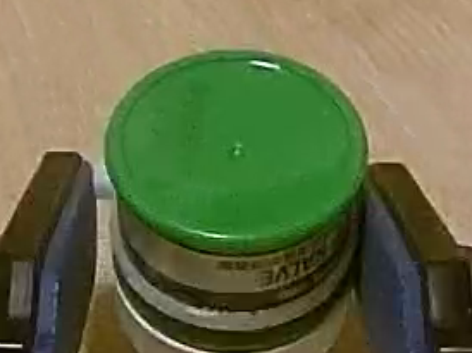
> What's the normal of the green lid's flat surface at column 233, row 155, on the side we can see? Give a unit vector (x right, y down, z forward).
x=-0.03, y=-0.63, z=-0.77
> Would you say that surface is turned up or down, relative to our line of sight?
up
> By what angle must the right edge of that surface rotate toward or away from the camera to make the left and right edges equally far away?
turn it 2 degrees away from the camera
